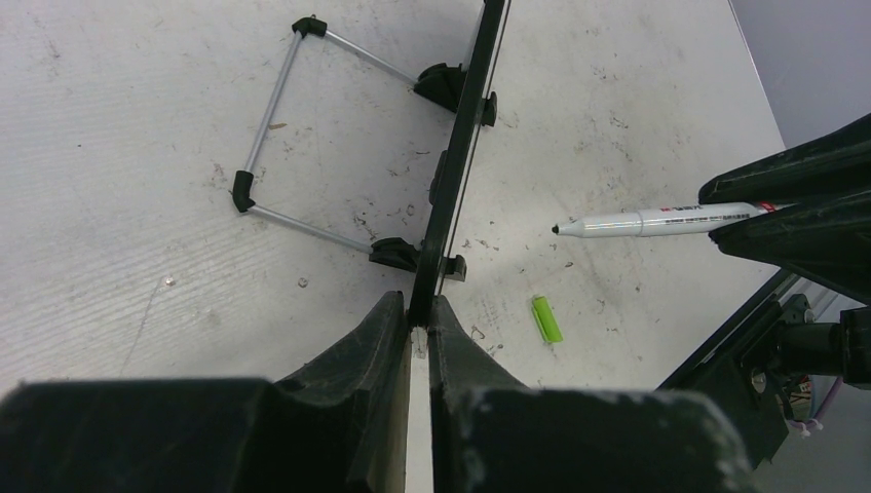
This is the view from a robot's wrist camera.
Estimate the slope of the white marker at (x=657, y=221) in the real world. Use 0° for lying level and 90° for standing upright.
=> 29 degrees
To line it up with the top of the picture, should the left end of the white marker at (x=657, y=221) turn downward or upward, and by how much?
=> turn it up by 5 degrees
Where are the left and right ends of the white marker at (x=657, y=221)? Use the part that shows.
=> (x=552, y=231) and (x=785, y=210)
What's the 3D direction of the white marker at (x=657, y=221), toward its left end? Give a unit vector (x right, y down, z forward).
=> (-1.00, 0.09, -0.01)
